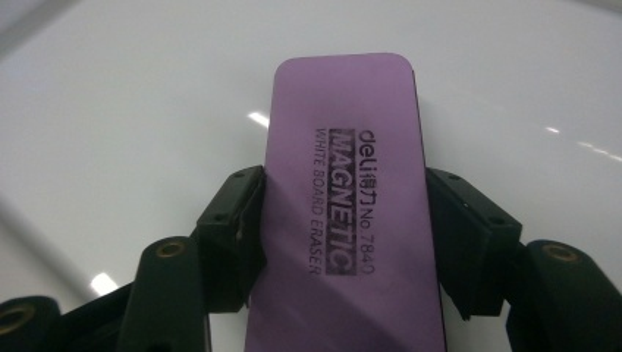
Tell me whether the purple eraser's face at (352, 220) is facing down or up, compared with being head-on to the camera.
Up
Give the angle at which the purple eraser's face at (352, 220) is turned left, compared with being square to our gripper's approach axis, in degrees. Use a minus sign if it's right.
9
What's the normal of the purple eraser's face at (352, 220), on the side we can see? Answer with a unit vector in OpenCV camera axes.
x=-0.11, y=-0.35, z=-0.93
